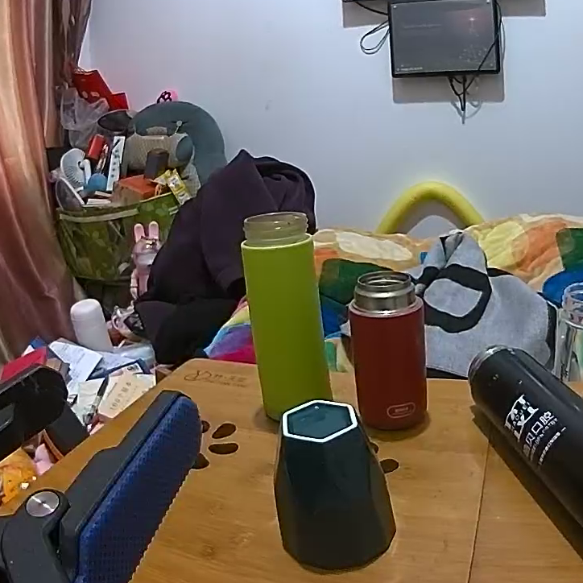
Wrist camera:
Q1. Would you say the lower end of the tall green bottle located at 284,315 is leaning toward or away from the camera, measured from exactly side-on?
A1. Away.

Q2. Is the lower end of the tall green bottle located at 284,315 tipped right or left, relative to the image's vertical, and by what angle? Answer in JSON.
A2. {"direction": "right", "degrees": 7}

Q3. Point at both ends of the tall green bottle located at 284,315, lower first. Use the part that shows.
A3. 299,416 and 273,213

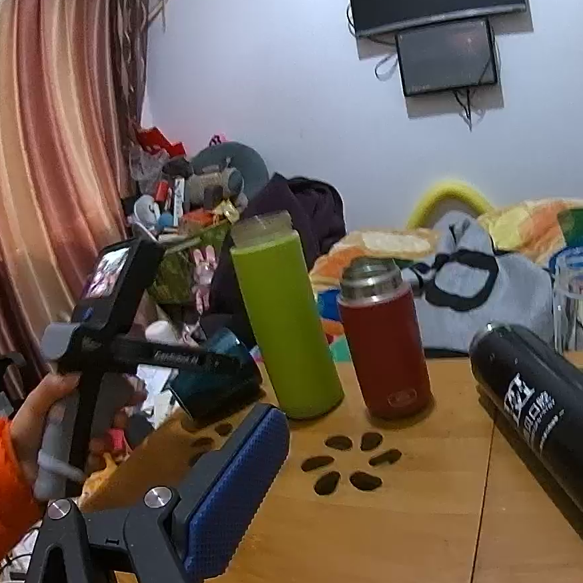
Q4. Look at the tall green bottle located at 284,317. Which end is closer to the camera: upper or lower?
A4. Upper.

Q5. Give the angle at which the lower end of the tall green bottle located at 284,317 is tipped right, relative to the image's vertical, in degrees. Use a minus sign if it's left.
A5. 15

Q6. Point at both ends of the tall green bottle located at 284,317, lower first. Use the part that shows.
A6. 315,416 and 260,215

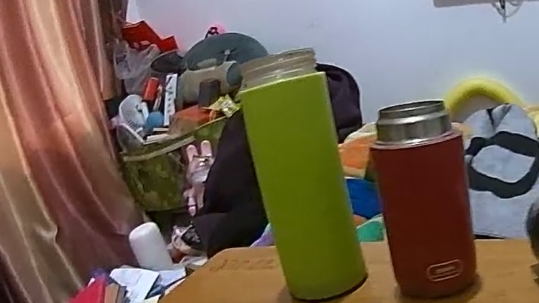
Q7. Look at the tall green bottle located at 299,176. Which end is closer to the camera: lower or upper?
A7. Upper.

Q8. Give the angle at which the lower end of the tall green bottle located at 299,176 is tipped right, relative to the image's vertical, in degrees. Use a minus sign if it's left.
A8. 12

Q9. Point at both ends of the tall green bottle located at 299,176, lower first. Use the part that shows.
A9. 329,298 and 276,54

